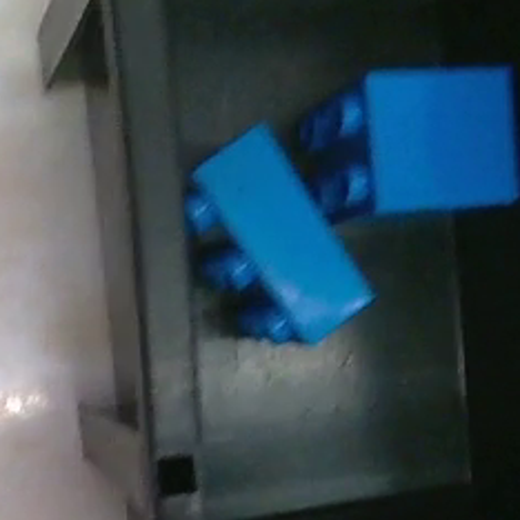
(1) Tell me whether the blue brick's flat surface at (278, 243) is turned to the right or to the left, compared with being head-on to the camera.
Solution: right
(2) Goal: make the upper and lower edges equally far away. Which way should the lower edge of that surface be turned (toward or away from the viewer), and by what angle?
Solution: turn it 4° away from the viewer
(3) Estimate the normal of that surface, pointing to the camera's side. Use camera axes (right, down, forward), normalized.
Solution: x=0.29, y=-0.05, z=-0.95
